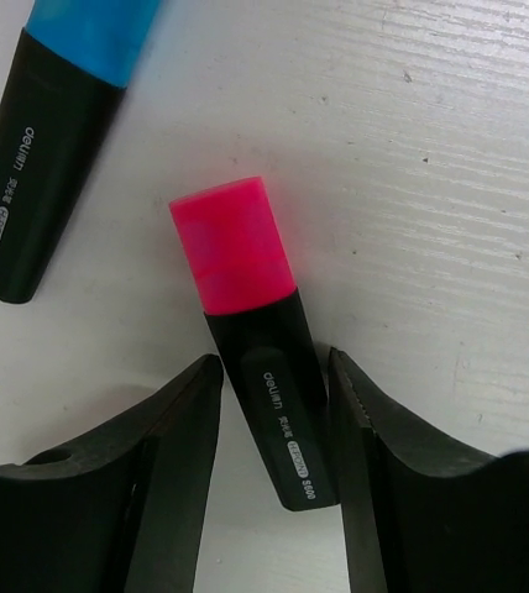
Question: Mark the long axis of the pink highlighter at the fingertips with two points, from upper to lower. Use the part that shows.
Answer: column 218, row 186 and column 314, row 510

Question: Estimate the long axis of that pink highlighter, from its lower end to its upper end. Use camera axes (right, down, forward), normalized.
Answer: x=-0.26, y=-0.92, z=-0.30

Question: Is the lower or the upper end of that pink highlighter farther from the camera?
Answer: Lower.

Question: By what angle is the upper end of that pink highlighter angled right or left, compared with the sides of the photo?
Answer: 16 degrees left.

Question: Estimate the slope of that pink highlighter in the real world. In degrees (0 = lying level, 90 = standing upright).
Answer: 1 degree.

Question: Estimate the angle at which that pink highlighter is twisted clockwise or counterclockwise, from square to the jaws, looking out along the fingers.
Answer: 15 degrees counterclockwise.

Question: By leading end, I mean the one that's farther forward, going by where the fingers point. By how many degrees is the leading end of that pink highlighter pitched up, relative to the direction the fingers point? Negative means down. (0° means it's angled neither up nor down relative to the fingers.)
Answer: 59

